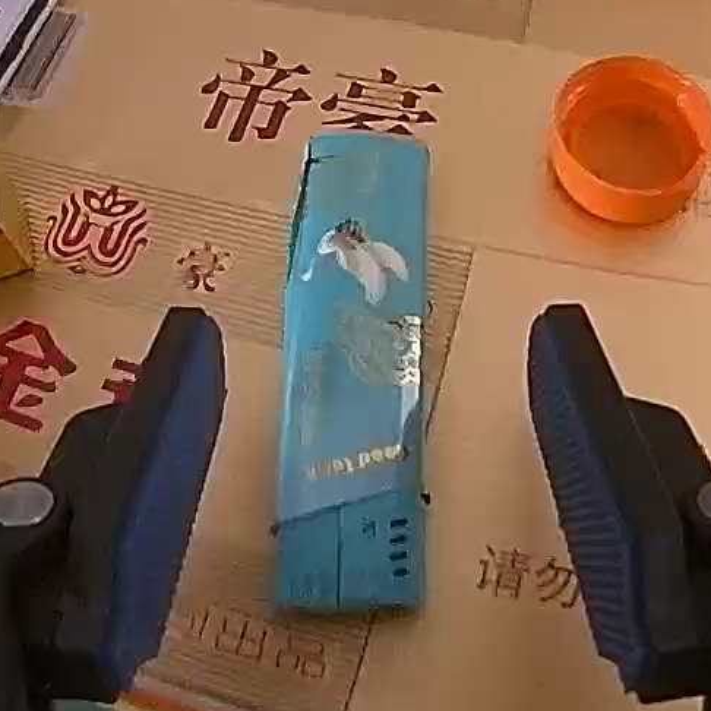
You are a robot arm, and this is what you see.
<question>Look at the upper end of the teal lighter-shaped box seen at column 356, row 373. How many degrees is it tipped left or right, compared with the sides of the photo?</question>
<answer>right by 1 degree</answer>
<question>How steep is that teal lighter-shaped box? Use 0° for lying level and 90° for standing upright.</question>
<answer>2 degrees</answer>
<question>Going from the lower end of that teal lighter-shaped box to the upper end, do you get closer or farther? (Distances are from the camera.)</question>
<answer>farther</answer>
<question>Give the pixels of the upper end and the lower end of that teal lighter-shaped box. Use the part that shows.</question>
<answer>column 362, row 132 and column 351, row 612</answer>
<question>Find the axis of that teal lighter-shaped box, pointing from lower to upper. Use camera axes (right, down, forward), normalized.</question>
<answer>x=0.02, y=-0.93, z=0.37</answer>
